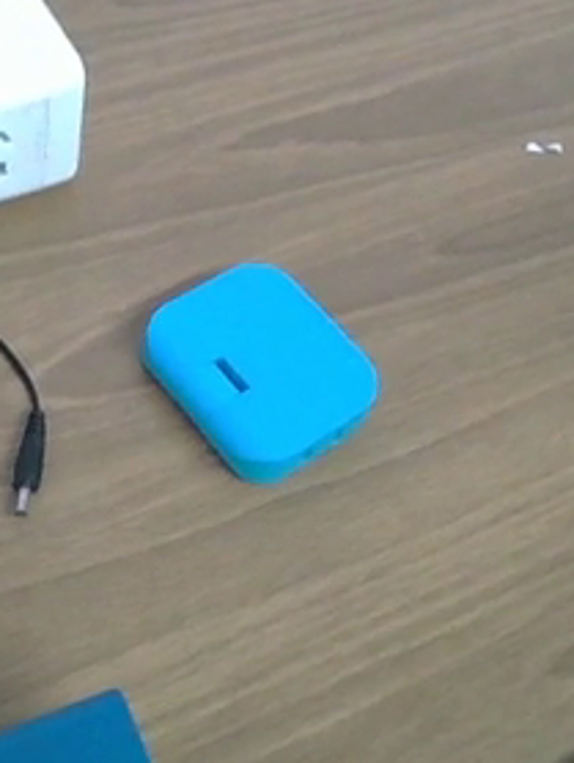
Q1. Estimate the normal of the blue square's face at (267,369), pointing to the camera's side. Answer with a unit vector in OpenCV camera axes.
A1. x=0.18, y=-0.53, z=-0.83

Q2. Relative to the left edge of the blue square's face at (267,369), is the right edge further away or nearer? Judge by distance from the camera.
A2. Further away

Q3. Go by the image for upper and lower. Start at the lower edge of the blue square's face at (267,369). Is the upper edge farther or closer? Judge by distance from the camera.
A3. Farther

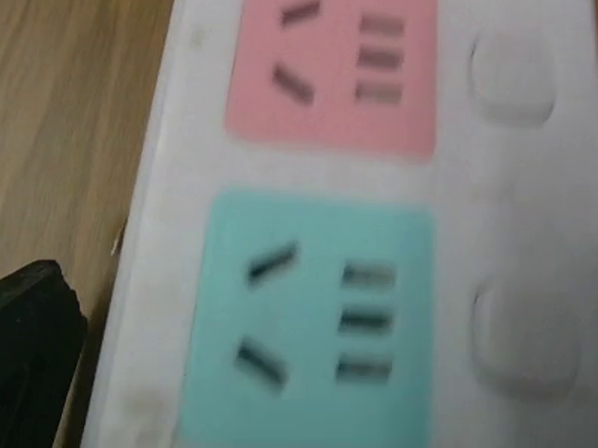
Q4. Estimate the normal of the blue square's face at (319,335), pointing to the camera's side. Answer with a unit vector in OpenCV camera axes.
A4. x=0.06, y=-0.18, z=-0.98

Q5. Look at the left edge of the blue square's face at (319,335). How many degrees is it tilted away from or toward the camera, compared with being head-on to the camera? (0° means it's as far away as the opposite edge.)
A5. Toward the camera by 6°

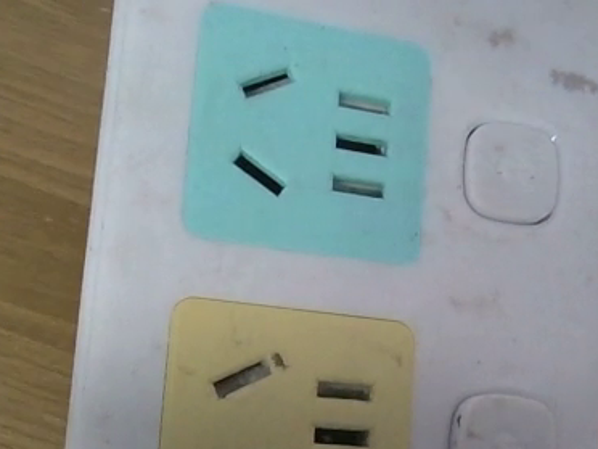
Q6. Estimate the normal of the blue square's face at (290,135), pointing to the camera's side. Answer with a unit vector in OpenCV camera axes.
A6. x=0.14, y=-0.34, z=-0.93

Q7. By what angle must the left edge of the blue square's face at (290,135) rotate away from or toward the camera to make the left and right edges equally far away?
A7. Turn it away from the camera by 9°

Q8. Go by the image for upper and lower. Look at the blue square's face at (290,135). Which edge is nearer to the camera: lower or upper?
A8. The lower edge

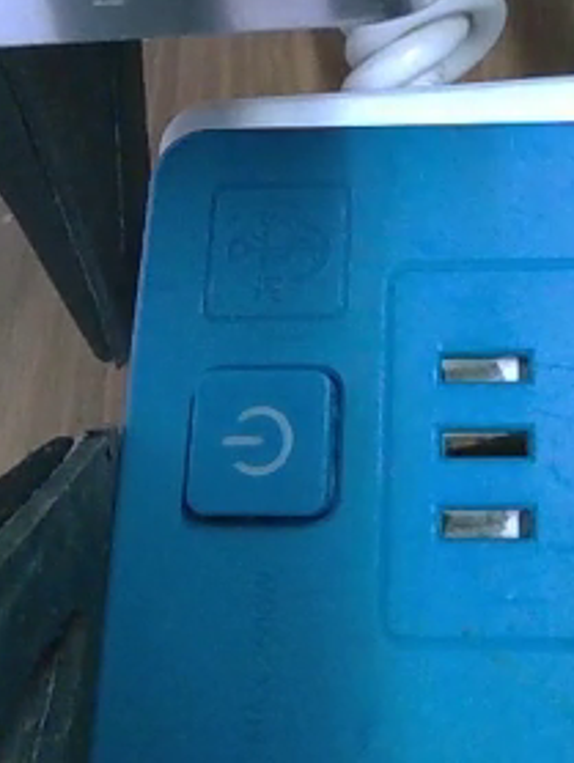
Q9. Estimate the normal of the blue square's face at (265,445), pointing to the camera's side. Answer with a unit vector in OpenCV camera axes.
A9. x=-0.22, y=-0.26, z=-0.94

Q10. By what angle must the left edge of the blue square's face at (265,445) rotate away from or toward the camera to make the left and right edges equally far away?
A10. Turn it toward the camera by 14°

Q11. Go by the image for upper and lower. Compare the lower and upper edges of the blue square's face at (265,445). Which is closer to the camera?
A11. The lower edge

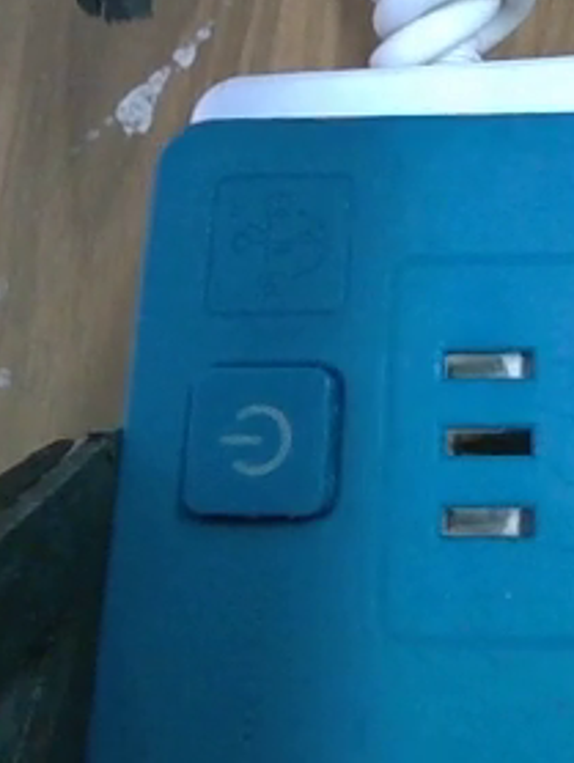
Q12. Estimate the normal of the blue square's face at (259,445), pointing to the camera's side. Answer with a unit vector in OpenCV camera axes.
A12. x=-0.30, y=-0.11, z=-0.95

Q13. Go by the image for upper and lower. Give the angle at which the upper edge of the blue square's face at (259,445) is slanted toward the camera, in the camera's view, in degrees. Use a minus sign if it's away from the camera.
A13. -3

